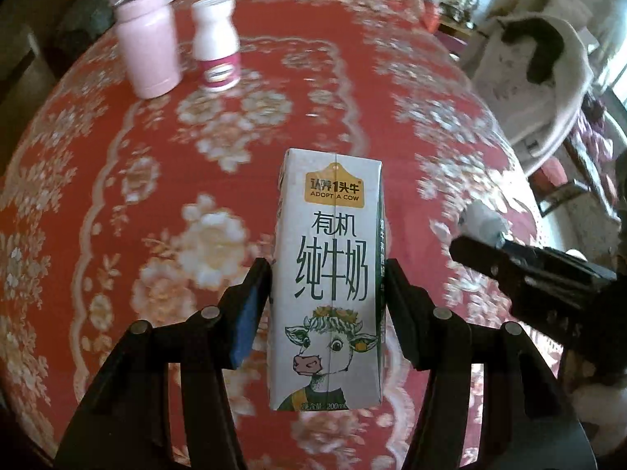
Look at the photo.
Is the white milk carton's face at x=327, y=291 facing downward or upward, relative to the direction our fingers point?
up
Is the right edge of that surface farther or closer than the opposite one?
farther
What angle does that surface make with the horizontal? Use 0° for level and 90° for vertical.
7 degrees
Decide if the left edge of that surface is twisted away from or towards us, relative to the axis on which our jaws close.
towards
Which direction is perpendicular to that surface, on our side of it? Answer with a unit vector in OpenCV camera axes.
x=0.13, y=-0.25, z=-0.96
